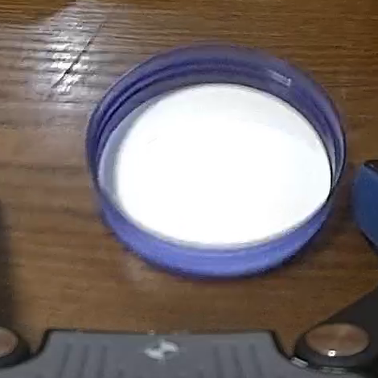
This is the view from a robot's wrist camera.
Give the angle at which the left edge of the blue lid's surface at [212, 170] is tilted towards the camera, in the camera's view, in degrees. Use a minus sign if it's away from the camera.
0
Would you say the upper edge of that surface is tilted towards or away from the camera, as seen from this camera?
away
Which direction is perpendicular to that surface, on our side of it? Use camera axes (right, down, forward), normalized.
(-0.02, -0.54, -0.84)
